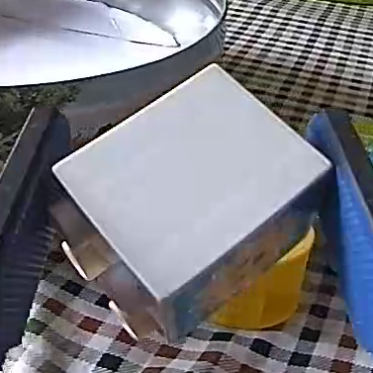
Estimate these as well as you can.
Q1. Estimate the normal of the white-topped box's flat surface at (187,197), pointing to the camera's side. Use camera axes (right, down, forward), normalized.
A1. [-0.03, -0.54, -0.84]

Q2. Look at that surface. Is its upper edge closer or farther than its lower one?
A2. Farther

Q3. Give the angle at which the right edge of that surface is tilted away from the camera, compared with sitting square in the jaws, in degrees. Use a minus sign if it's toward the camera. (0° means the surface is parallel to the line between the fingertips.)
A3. -2

